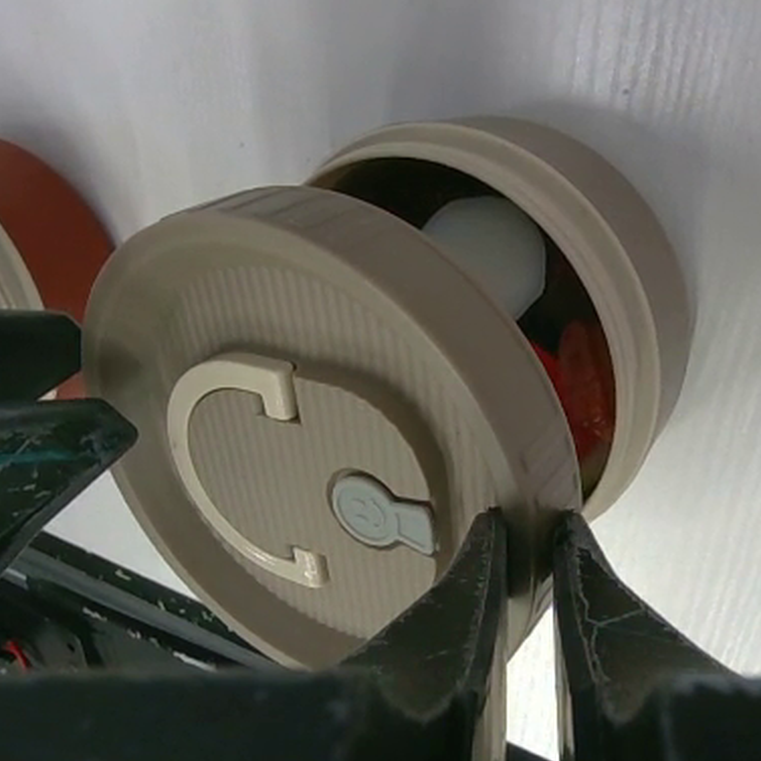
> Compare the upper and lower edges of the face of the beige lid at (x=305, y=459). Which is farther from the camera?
Lower
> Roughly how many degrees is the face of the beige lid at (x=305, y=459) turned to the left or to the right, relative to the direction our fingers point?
28 deg left
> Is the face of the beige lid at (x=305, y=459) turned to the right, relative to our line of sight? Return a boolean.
False
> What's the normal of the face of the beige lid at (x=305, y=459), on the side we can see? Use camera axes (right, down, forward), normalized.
x=-0.59, y=0.43, z=-0.68
